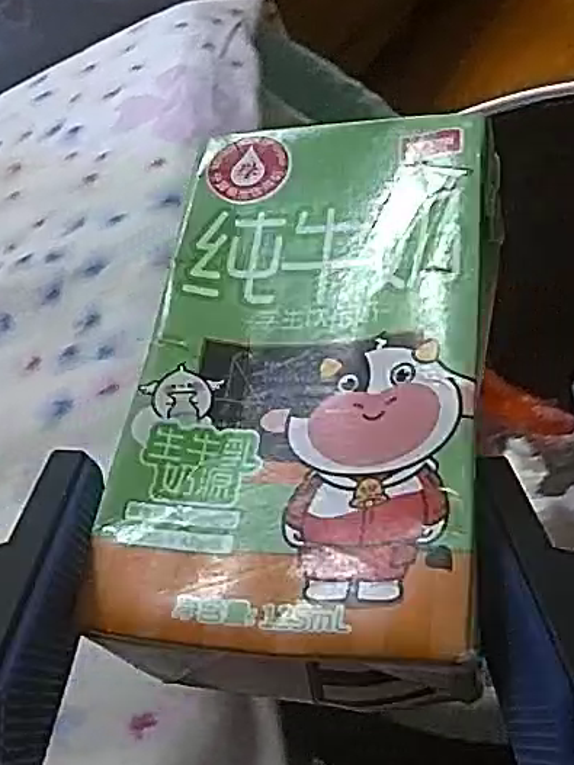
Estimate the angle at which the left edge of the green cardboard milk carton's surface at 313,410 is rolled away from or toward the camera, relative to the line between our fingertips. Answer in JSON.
{"direction": "away", "degrees": 15}

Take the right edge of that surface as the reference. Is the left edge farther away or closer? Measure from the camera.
farther away

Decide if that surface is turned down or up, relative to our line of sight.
up

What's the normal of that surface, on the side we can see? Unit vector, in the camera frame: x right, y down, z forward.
[-0.24, -0.46, -0.86]

